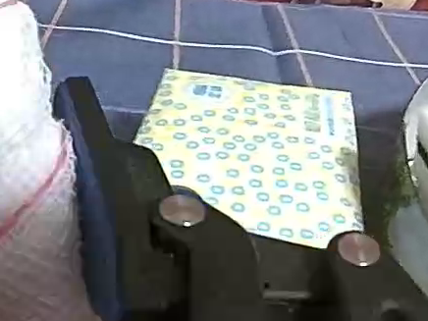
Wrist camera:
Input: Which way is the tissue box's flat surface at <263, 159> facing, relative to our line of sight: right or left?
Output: Right.
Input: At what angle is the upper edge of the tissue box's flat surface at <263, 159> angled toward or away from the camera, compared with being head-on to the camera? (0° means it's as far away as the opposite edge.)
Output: Away from the camera by 54°.
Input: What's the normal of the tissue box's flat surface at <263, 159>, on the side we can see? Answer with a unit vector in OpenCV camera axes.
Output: x=0.16, y=-0.79, z=-0.59
